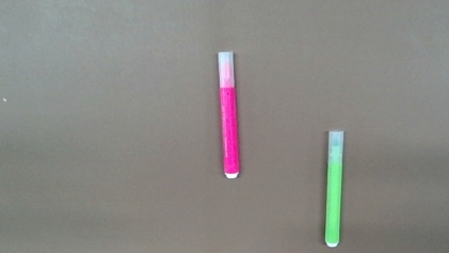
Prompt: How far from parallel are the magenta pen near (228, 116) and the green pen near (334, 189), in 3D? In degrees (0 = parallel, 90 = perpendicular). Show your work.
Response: Ends: lower (231, 177); upper (225, 51)
Axis, upper to lower (right, down, forward): (0.05, 0.99, 0.11)
Other ends: upper (336, 130); lower (331, 247)
Other axis, lower to upper: (-0.03, -0.99, -0.15)
Result: 3°

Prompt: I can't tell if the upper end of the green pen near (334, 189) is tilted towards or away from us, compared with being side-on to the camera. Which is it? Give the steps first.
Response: Ends: upper (336, 130); lower (331, 247)
Axis, lower to upper (right, down, forward): (-0.03, -0.99, -0.15)
Result: towards

